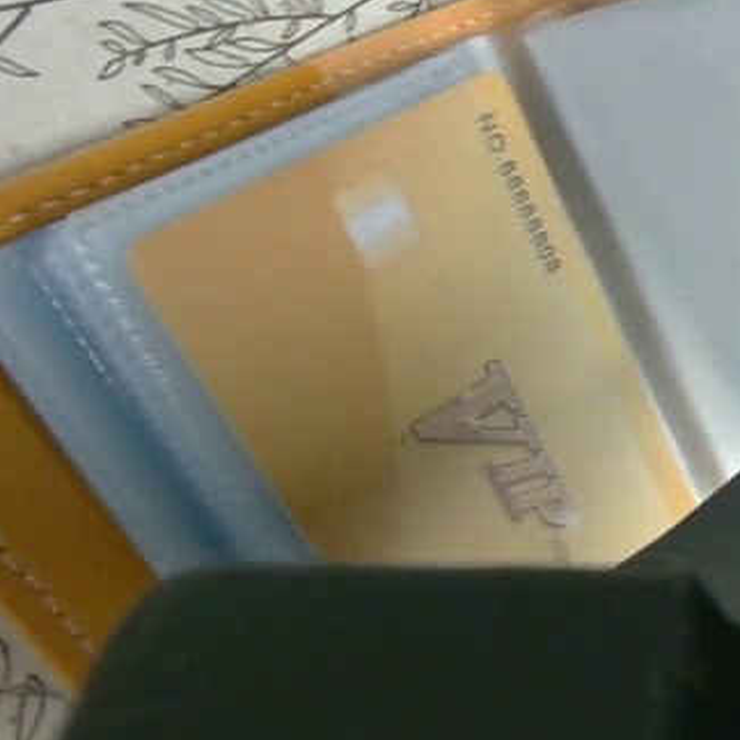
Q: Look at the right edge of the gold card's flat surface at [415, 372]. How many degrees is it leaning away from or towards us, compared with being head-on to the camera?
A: Away by 33 degrees.
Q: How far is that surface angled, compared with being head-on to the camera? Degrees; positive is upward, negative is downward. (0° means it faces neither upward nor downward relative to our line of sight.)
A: -3
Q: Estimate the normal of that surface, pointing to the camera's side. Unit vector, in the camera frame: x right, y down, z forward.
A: (0.51, 0.05, -0.86)
